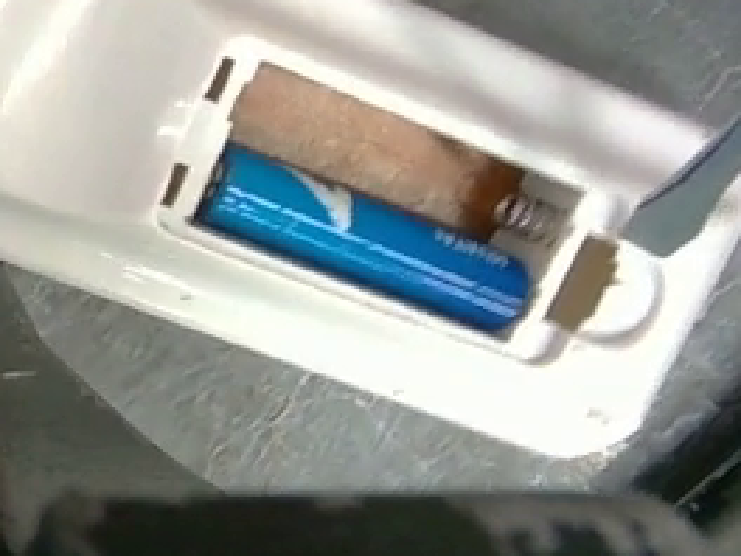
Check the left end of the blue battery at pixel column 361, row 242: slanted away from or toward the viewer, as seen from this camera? toward
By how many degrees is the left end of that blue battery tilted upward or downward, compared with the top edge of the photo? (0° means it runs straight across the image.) up by 22°
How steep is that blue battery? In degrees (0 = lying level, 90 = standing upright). 2°
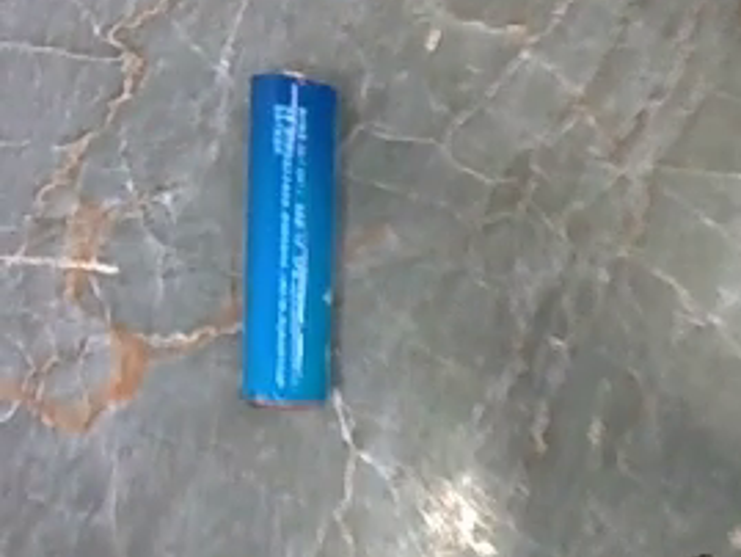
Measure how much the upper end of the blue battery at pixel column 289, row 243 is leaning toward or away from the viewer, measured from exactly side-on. toward by 1°
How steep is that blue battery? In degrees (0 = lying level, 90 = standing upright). 1°
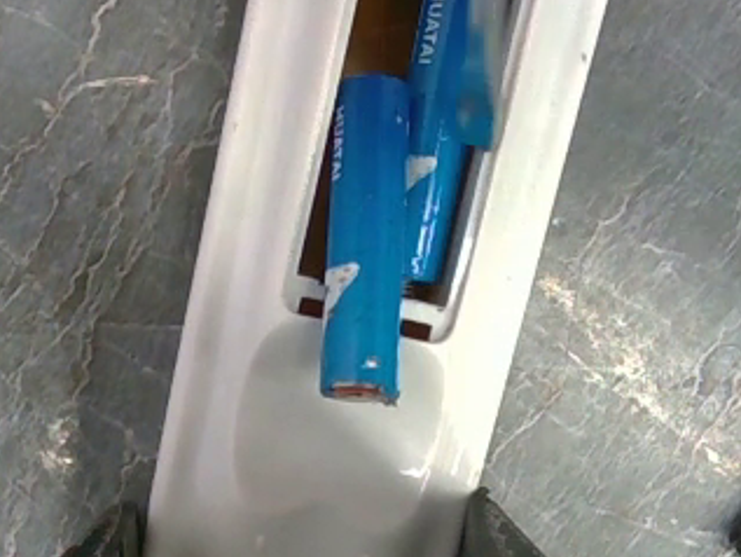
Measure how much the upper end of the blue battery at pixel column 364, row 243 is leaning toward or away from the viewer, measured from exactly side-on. away by 10°
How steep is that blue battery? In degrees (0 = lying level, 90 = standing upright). 11°
